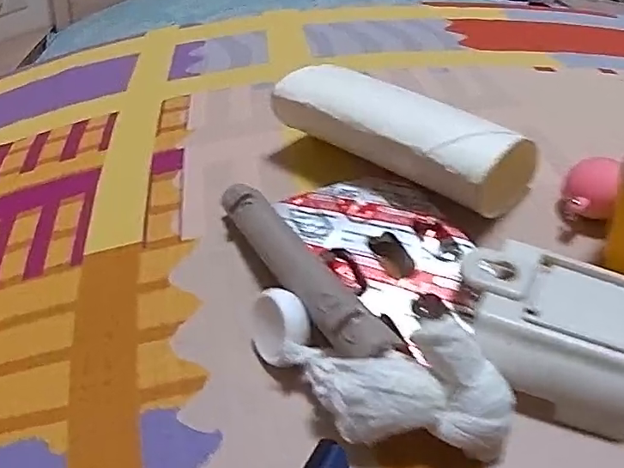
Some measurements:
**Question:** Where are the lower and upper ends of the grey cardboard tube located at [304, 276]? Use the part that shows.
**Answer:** [381, 362] and [230, 187]

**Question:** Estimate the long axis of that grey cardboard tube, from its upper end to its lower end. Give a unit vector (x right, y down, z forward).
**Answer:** [0.46, 0.47, -0.75]

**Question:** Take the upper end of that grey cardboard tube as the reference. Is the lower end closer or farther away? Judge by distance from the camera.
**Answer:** Closer

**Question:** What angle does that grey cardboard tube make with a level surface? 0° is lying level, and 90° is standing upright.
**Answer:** 7°

